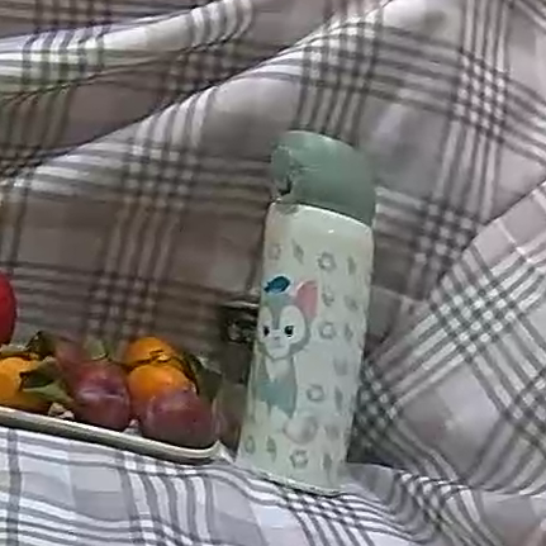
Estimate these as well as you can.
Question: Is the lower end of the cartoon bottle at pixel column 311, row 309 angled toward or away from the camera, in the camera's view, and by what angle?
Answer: 3 degrees toward

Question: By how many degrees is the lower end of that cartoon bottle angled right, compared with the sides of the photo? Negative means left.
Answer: -5

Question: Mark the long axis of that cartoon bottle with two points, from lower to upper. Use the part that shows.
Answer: column 286, row 485 and column 320, row 132

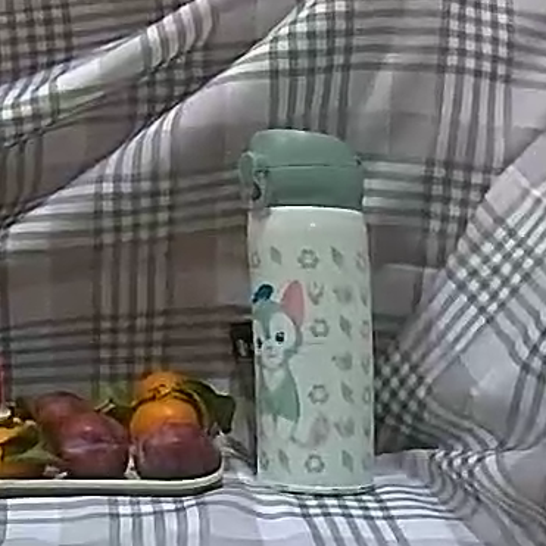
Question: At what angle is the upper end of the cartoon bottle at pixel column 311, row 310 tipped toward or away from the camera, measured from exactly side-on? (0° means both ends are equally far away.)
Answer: 1 degree away

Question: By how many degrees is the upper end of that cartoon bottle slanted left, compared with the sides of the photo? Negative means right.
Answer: 3

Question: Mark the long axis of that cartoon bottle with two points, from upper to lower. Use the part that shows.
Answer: column 298, row 130 and column 315, row 492

